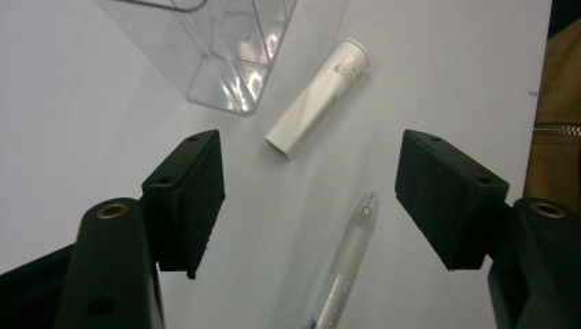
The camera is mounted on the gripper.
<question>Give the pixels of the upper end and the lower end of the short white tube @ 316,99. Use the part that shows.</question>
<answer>362,47 and 274,147</answer>
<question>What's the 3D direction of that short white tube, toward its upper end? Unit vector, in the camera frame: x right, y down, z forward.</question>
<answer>(0.66, -0.75, 0.08)</answer>
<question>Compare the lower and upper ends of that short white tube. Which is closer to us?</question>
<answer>lower</answer>
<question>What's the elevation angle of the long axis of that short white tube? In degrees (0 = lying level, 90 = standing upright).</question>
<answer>3 degrees</answer>
